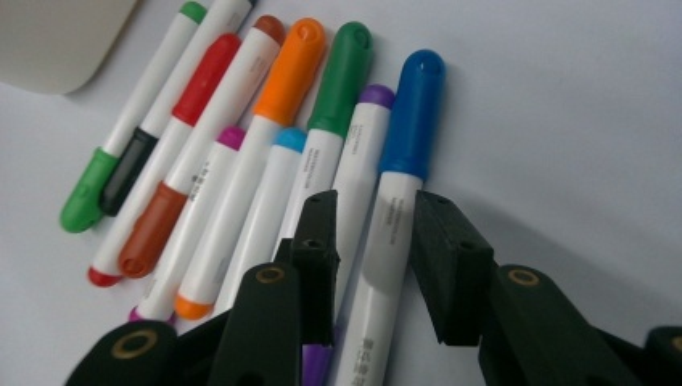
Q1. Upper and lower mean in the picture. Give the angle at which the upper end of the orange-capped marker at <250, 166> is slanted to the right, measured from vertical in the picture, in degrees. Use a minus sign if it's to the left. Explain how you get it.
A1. Ends: upper <315, 20>; lower <184, 317>
Result: 24

